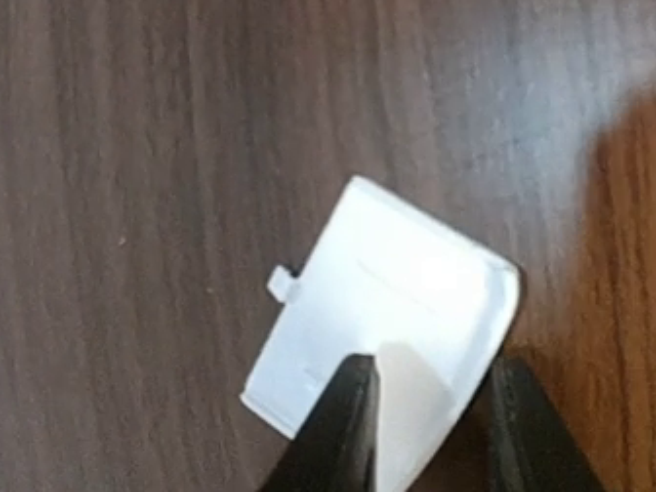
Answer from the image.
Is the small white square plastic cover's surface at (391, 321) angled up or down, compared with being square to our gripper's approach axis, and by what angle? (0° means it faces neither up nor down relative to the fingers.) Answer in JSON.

{"direction": "up", "degrees": 37}

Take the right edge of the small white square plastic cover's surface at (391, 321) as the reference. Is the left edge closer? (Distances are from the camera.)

No.

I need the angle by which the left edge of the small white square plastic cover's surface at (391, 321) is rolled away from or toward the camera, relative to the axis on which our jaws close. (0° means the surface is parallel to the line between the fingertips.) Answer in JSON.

{"direction": "away", "degrees": 19}

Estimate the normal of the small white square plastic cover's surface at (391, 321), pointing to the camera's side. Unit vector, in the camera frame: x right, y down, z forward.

[-0.47, 0.07, -0.88]

